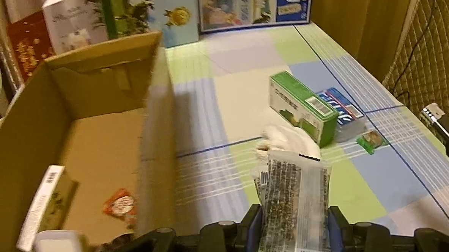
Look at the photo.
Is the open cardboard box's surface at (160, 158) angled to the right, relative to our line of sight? Yes.
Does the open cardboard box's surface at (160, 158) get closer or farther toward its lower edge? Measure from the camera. Closer.
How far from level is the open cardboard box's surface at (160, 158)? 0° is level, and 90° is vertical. 89 degrees.
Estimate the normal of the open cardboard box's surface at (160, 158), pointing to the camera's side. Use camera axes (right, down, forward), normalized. [0.99, -0.13, 0.04]
